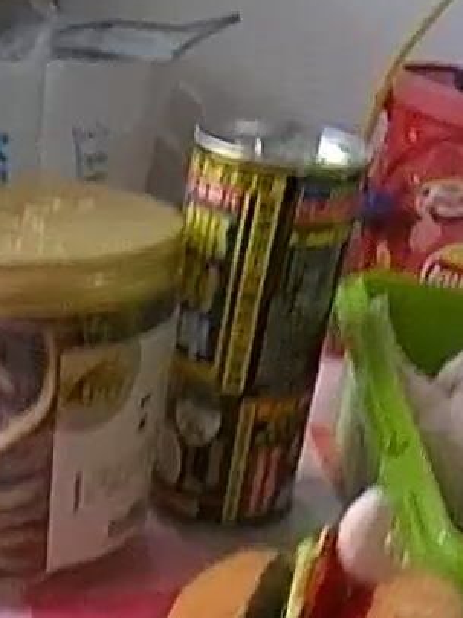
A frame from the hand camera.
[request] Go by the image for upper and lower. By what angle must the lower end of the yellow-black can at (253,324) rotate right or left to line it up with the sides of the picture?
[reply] turn it 9 degrees right
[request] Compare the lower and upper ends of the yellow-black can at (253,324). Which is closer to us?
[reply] upper
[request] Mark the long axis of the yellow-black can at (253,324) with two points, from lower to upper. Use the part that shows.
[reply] (224,529) and (288,123)
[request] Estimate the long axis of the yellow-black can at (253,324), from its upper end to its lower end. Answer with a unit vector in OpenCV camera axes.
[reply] x=-0.11, y=0.93, z=0.34
